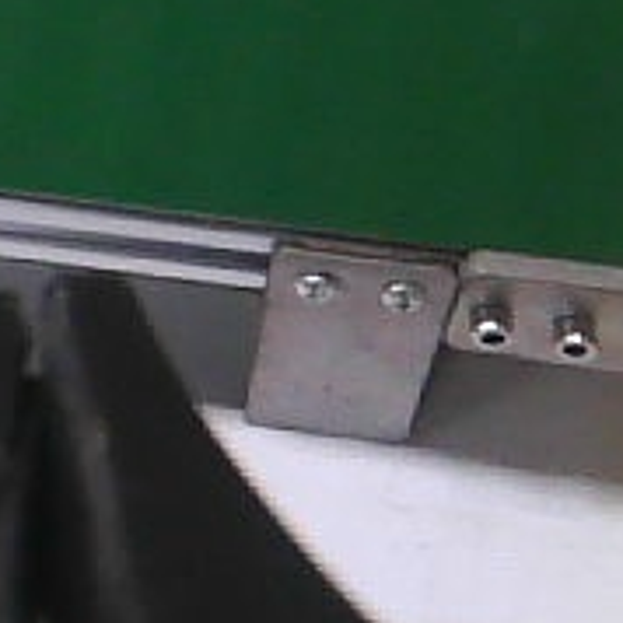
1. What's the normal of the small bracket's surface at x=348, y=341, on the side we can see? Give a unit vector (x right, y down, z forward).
x=-0.07, y=0.86, z=-0.51
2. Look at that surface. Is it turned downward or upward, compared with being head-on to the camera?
Down
